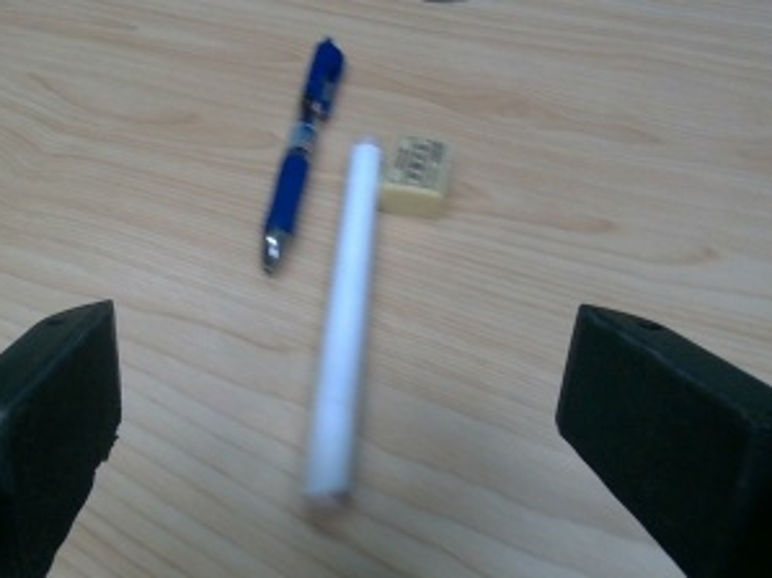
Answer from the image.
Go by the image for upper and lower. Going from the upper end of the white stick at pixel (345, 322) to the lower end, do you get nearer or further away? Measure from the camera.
Nearer
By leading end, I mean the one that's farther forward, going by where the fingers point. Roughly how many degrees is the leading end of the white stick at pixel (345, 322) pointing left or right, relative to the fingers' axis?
Right by 12°
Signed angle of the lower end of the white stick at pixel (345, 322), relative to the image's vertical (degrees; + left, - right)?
8
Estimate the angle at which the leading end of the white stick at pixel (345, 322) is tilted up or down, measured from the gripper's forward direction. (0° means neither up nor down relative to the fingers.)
Up by 36°
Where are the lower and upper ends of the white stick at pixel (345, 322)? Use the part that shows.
(321, 504) and (370, 140)
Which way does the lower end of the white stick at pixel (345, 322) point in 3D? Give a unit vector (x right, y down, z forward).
x=-0.06, y=0.77, z=-0.64
